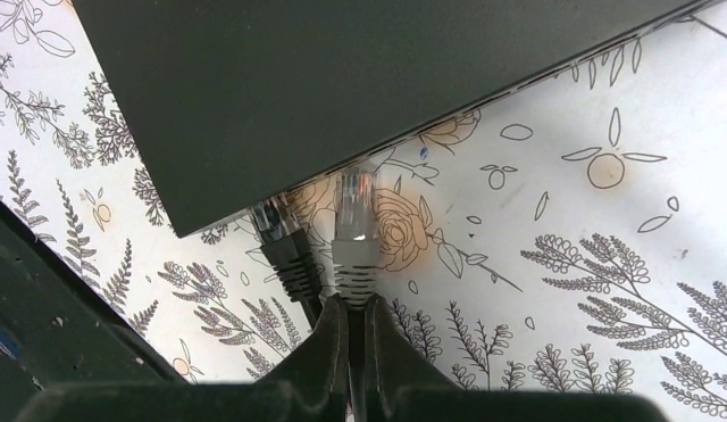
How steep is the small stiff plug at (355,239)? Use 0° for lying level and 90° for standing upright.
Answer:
12°
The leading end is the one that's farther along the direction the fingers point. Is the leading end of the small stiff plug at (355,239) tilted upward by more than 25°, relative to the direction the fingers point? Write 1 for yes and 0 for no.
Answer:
1
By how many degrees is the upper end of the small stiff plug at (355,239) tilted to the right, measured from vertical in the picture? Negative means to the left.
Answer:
-1
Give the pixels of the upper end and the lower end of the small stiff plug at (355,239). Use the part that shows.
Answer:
(354,167) and (356,309)
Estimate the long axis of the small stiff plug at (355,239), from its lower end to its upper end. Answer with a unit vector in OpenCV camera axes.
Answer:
(-0.01, -1.00, 0.03)
